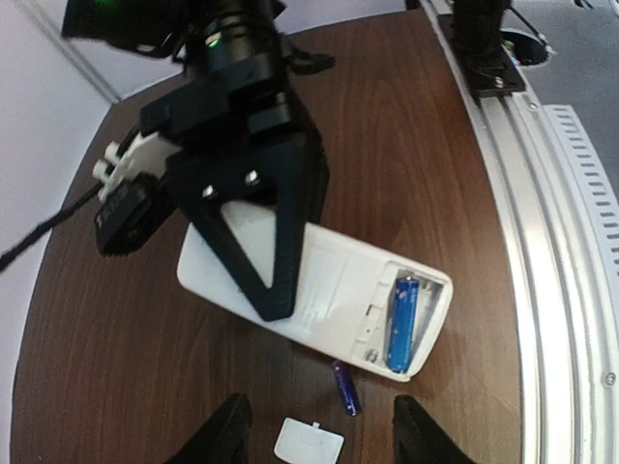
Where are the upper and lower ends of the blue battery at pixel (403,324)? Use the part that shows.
(407,276) and (397,372)
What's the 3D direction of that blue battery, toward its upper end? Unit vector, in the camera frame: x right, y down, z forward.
[0.07, -1.00, 0.05]
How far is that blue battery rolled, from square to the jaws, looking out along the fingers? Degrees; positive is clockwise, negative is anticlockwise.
4
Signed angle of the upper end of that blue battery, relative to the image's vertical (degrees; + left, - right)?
-6
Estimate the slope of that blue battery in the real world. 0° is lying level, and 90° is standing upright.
23 deg
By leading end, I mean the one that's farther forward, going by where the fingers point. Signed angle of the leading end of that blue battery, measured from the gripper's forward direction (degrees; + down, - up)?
-65
